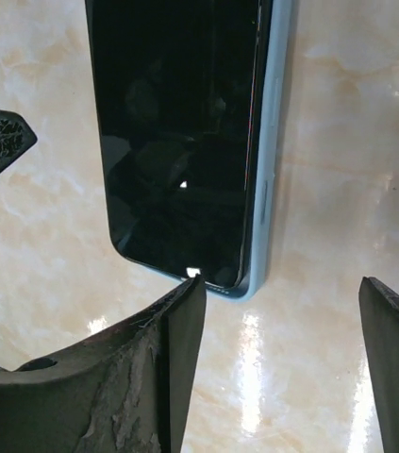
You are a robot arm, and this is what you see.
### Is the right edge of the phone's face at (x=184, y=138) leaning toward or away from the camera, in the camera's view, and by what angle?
36° toward.

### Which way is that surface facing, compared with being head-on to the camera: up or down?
Down.

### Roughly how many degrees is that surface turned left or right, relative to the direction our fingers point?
23° left.

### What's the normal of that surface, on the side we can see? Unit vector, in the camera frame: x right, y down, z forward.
(-0.54, 0.40, -0.74)

